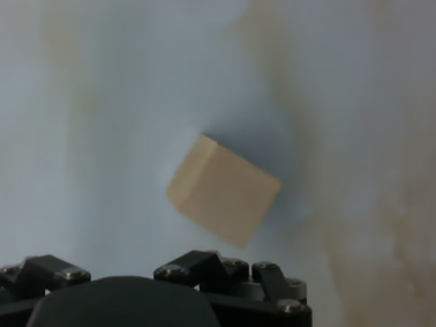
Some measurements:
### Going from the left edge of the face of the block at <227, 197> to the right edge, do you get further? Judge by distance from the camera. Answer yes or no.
yes

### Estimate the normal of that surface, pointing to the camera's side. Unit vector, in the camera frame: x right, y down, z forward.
(0.24, 0.14, -0.96)

